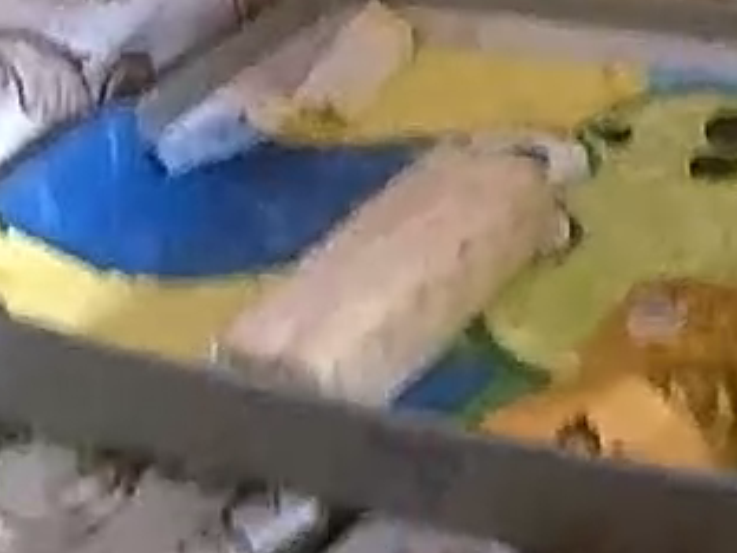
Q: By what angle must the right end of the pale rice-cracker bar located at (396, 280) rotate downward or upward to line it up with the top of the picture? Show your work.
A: Ends: right (545, 162); left (248, 400)
Result: Turn it down by 39°
